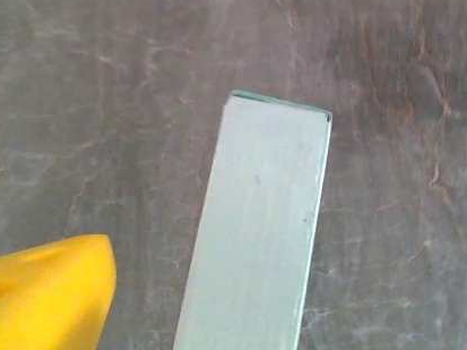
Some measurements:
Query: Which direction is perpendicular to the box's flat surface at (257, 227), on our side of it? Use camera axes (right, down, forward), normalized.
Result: (-0.08, -0.06, -0.99)
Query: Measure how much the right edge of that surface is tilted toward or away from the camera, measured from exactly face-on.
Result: Toward by 2°
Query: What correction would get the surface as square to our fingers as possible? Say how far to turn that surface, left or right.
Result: Turn it left by 5°
